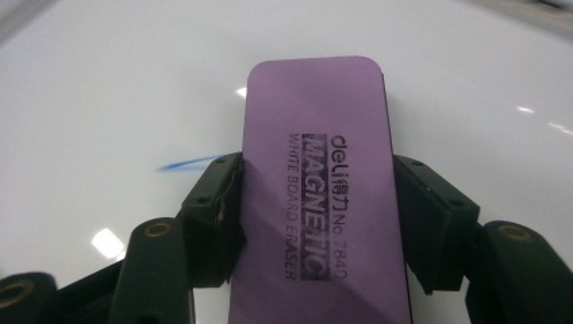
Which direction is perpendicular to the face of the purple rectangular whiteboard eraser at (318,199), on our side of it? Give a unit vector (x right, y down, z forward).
x=-0.10, y=-0.30, z=-0.95

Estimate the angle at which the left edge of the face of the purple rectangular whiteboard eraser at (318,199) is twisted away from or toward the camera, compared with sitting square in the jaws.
6 degrees away.

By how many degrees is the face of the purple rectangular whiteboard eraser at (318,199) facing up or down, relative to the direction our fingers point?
35 degrees up.

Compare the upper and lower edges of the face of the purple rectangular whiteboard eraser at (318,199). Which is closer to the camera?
Lower.

